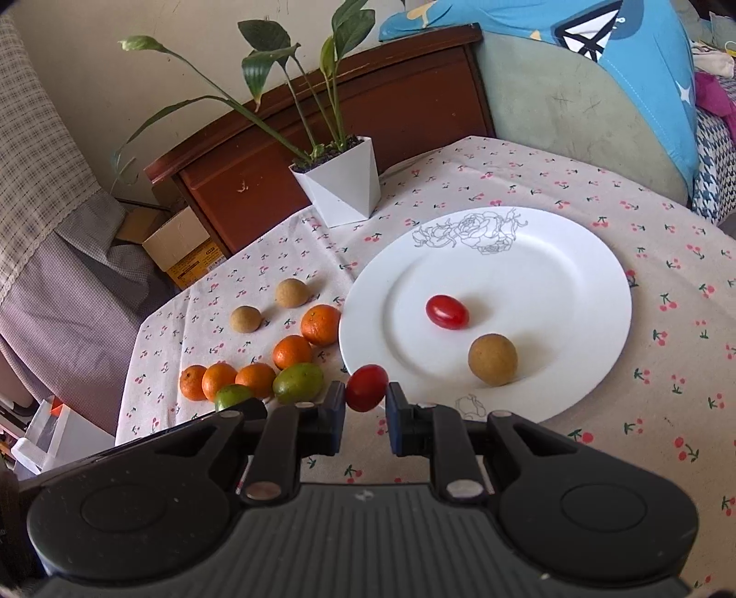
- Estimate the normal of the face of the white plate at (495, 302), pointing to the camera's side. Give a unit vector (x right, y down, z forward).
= x=-0.38, y=-0.68, z=-0.63
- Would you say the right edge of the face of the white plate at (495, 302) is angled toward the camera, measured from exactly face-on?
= yep
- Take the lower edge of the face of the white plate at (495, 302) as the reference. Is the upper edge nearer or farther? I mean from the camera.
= farther
